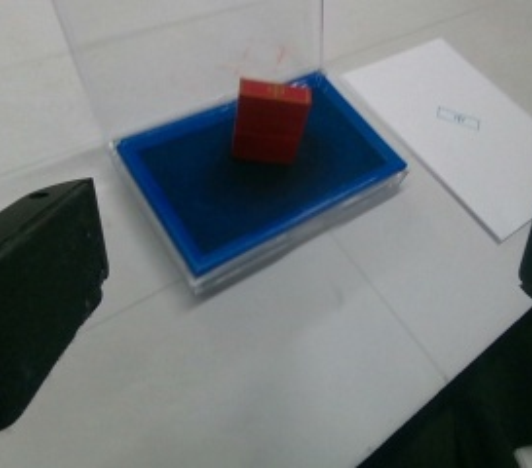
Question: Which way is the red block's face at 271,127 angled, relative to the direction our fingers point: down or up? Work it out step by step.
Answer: Normal (right, down, forward): (0.04, 0.81, -0.59)
Fingers: (0.04, -0.30, 0.95)
Result: Down.

